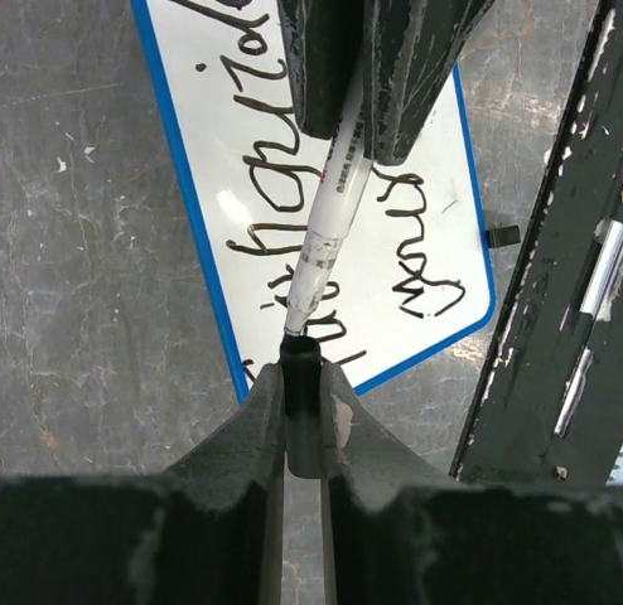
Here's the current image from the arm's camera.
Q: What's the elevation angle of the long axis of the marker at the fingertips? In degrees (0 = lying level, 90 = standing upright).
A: 19°.
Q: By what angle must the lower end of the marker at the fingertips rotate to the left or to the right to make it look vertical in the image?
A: Turn it 16° to the right.
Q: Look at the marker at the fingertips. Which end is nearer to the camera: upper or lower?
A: The upper end.
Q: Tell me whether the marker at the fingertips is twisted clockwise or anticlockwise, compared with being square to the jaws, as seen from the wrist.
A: Clockwise.
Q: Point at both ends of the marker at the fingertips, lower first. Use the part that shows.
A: (295, 337) and (371, 74)
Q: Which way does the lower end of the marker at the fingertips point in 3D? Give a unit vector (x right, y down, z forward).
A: x=-0.24, y=0.82, z=0.52
